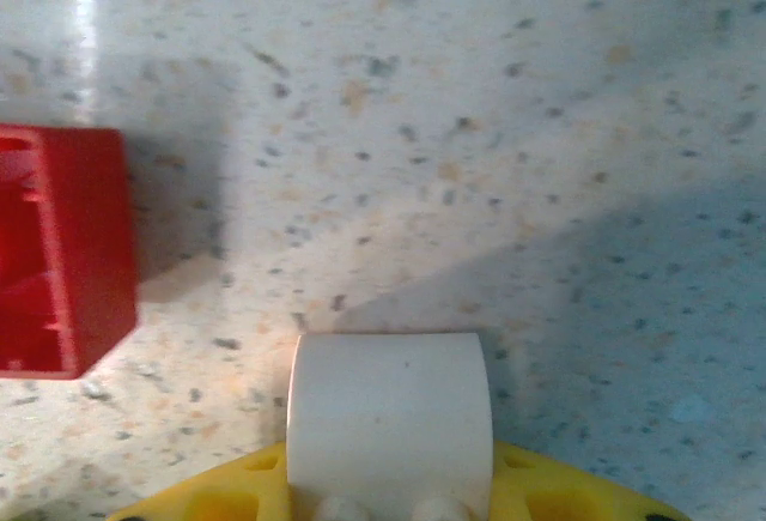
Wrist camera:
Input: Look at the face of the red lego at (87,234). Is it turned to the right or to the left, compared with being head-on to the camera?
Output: To the right.
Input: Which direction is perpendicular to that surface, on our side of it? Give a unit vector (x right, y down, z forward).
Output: (1.00, 0.04, 0.08)
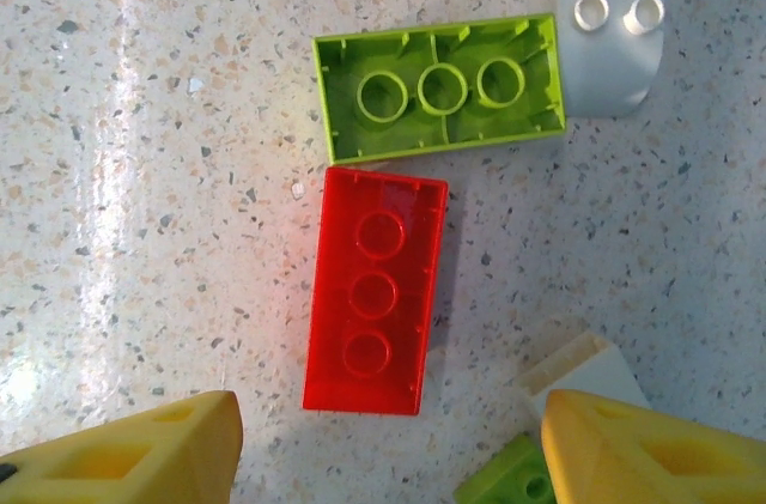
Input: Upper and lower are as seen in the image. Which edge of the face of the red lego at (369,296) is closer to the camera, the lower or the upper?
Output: The upper edge.
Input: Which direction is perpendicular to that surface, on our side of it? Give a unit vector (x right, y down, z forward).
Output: (0.13, 0.10, -0.99)
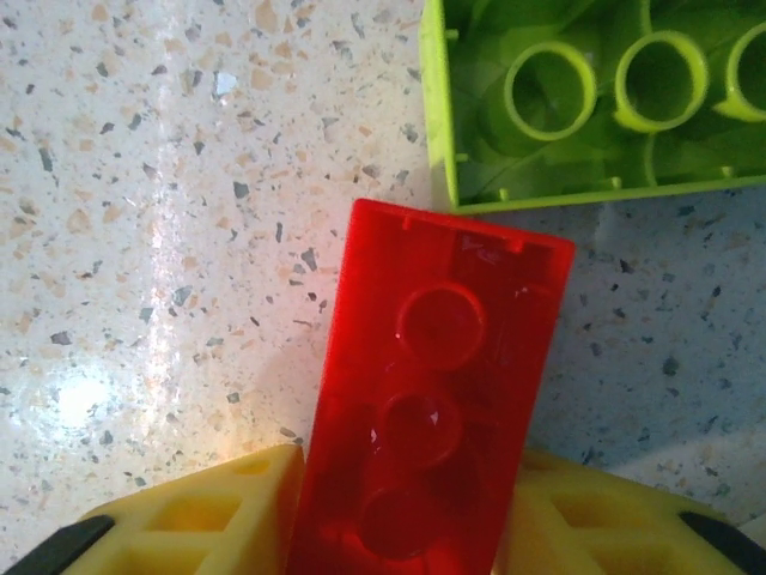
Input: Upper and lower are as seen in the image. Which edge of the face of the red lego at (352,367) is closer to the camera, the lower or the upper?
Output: The upper edge.
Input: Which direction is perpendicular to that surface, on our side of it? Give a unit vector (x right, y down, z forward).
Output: (-0.07, 0.11, -0.99)
